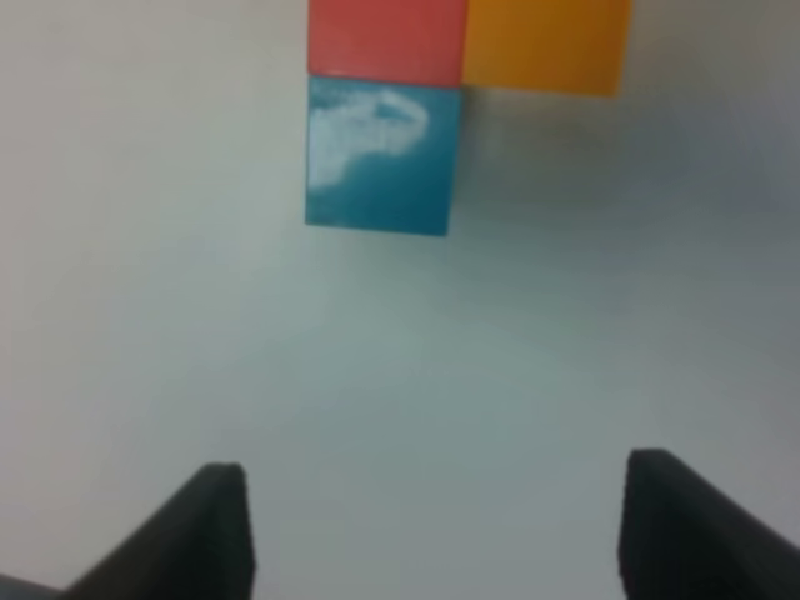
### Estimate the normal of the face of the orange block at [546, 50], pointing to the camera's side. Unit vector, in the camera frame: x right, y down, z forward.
(-0.07, 0.32, -0.95)

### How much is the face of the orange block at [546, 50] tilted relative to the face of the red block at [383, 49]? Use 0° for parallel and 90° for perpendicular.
5 degrees

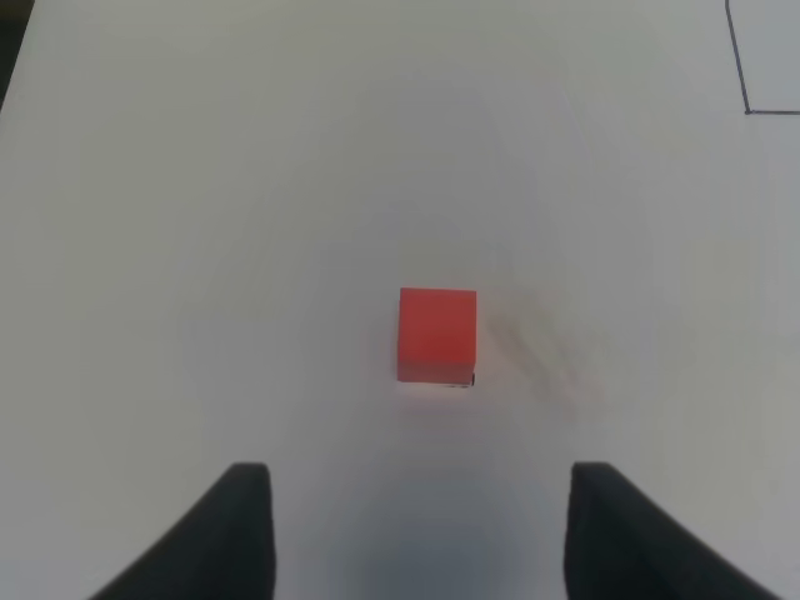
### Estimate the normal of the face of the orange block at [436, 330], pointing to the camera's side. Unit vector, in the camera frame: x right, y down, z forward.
(-0.03, -0.38, -0.92)

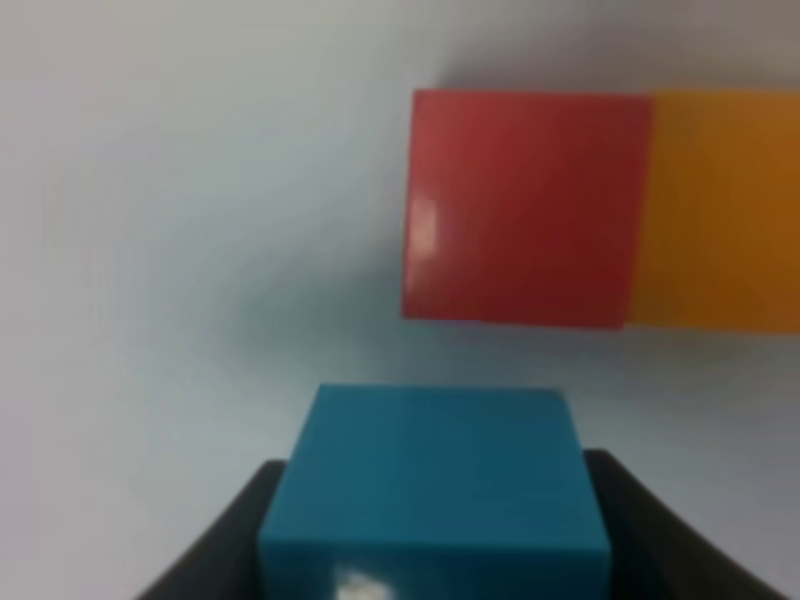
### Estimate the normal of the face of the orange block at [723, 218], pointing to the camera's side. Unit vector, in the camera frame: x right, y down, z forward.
(-0.15, 0.20, -0.97)

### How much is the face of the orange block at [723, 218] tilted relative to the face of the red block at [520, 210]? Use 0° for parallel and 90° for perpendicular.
2 degrees

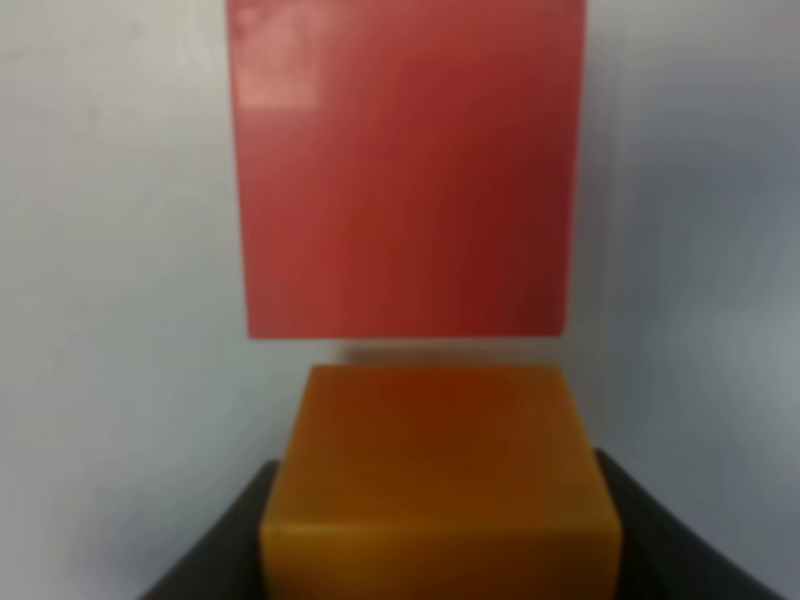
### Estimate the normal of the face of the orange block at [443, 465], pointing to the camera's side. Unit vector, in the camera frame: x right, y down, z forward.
(0.00, -0.89, -0.45)

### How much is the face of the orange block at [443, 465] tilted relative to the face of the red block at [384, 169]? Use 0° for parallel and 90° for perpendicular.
79 degrees

